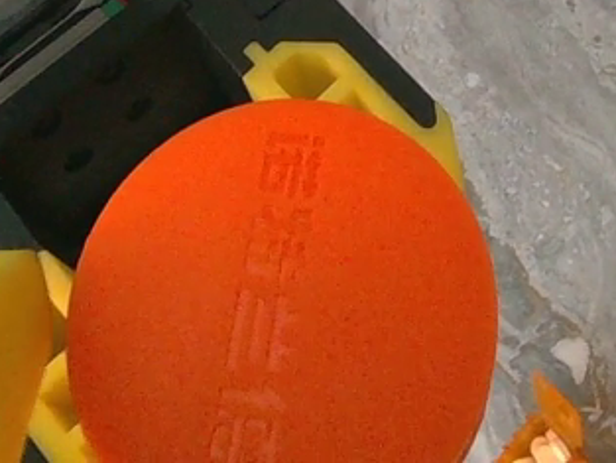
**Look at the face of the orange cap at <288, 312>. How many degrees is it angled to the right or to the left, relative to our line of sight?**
5° to the left

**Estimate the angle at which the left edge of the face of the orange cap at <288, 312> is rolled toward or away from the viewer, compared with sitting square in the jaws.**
1° away from the viewer

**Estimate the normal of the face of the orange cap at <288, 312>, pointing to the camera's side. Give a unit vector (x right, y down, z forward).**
x=-0.07, y=-0.21, z=-0.98

